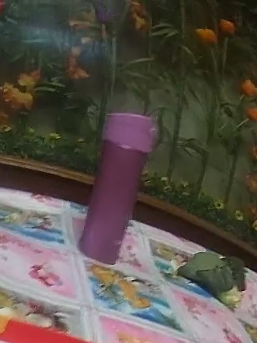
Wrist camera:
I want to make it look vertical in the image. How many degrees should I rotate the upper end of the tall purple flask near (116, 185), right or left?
Turn it left by 14°.

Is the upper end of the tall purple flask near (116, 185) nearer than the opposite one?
Yes.

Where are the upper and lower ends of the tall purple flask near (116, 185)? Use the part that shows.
(132, 110) and (95, 260)

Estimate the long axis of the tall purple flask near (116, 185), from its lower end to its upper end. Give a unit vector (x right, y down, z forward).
(0.30, -0.95, -0.10)

